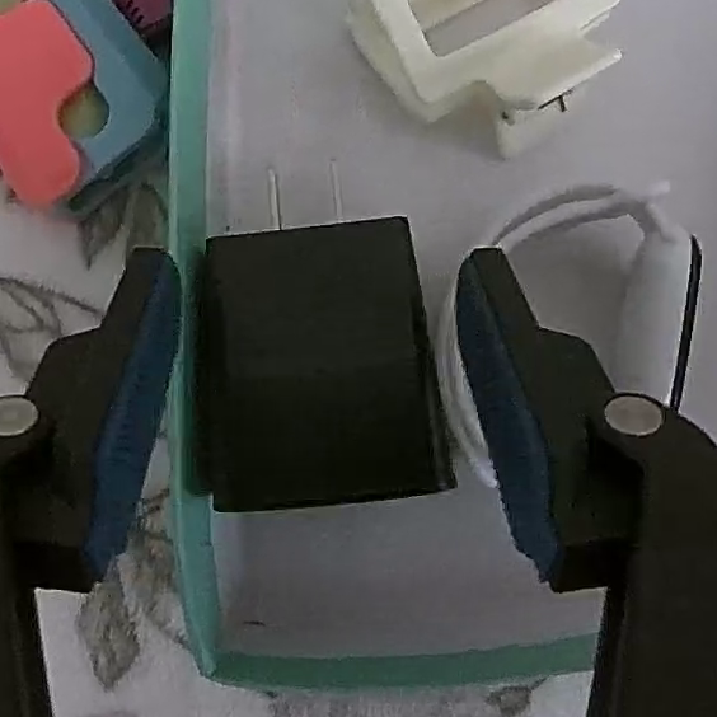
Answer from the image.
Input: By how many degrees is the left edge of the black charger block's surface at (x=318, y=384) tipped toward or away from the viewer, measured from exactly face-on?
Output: Away from the viewer by 7 deg.
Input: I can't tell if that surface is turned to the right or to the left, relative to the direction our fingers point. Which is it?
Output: To the left.
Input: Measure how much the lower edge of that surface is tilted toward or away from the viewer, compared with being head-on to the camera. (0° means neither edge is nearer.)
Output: Toward the viewer by 3 deg.
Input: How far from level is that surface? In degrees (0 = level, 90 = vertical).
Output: 6 deg.
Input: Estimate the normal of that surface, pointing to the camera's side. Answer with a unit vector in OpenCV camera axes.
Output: [-0.06, -0.08, -0.99]
